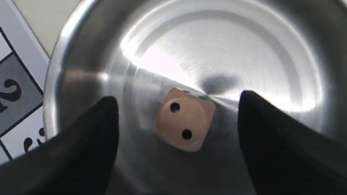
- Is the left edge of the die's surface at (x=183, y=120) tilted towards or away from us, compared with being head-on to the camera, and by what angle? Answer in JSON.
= {"direction": "away", "degrees": 7}
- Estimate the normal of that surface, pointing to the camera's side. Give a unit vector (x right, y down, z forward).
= (-0.15, -0.02, -0.99)
